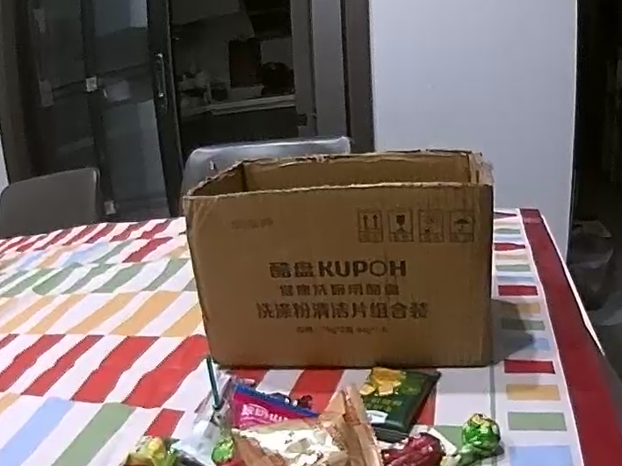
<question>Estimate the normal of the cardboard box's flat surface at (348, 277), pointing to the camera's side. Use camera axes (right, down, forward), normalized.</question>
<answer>[-0.22, 0.33, -0.92]</answer>
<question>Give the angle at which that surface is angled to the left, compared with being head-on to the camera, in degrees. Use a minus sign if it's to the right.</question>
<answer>10</answer>
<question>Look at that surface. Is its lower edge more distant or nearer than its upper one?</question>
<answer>More distant</answer>
